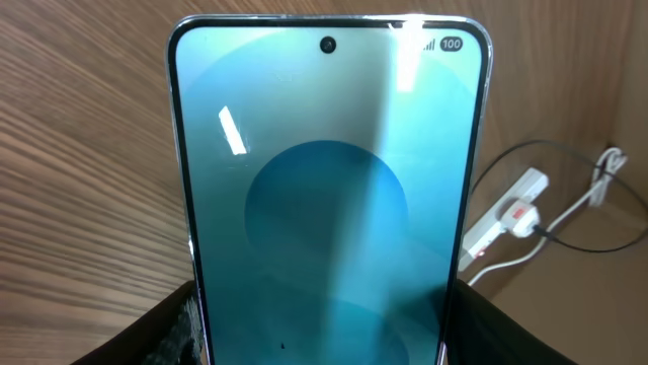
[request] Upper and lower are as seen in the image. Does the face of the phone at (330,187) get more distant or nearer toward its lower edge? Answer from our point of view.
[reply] More distant
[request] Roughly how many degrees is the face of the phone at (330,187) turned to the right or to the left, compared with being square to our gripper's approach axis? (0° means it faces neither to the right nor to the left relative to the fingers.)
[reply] 0 deg
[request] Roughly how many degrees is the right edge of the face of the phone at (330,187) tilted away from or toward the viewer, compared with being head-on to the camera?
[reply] Away from the viewer by 1 deg
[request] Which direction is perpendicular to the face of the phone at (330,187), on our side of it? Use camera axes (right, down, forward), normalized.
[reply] (0.00, 0.31, -0.95)
